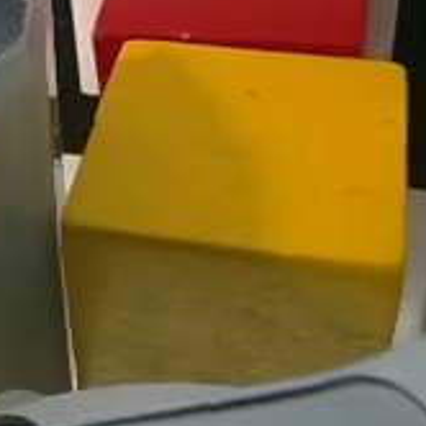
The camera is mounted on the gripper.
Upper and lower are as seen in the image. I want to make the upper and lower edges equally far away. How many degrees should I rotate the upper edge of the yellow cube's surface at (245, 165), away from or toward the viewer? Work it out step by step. Normal (right, down, forward): (0.00, -0.64, -0.76)
Result: turn it 43 deg toward the viewer
